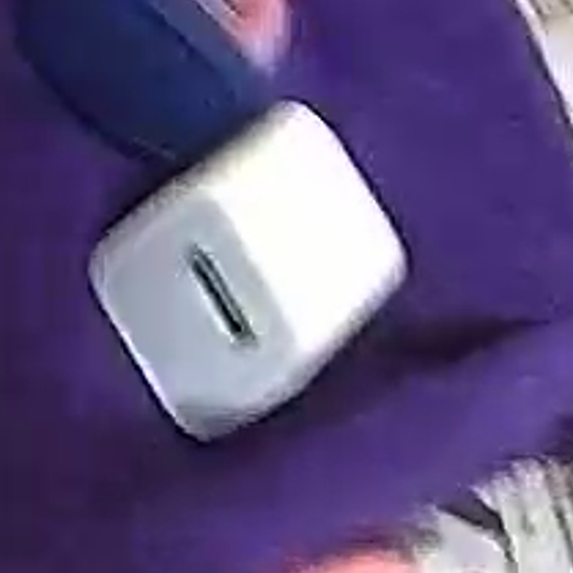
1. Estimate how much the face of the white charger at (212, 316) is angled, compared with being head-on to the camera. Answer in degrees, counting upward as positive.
-24
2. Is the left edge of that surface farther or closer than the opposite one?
farther
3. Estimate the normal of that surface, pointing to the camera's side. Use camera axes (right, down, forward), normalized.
x=-0.43, y=0.34, z=-0.83
